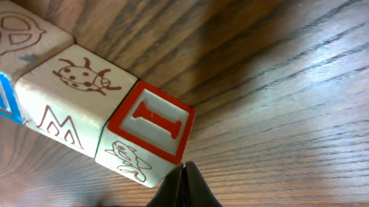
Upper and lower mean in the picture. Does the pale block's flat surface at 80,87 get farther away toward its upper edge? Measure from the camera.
yes

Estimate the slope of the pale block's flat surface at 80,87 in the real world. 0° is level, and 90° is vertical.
85 degrees

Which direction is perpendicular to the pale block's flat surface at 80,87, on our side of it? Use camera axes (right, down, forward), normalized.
(0.44, -0.52, -0.73)

